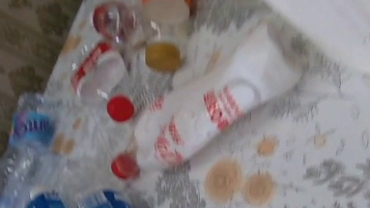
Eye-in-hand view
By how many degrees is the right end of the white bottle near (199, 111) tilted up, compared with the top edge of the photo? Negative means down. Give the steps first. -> Ends: right (289, 45); left (114, 173)
Result: 36
